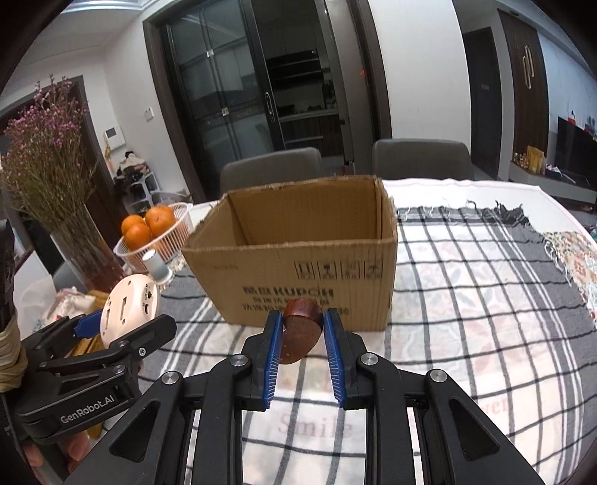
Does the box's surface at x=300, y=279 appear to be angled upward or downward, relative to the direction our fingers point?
downward
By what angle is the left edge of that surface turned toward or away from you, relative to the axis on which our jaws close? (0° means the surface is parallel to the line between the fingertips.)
10° away from me
